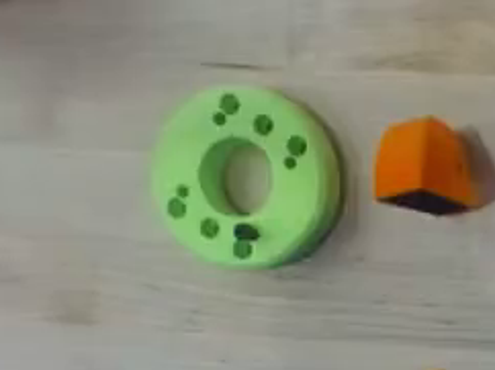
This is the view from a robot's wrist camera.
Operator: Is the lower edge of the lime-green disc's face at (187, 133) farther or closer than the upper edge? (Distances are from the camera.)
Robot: Closer.
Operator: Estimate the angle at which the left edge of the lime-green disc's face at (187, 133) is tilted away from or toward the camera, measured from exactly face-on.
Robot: Away from the camera by 34°.
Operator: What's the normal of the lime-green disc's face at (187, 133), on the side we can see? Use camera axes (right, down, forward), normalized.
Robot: [-0.51, -0.09, -0.86]
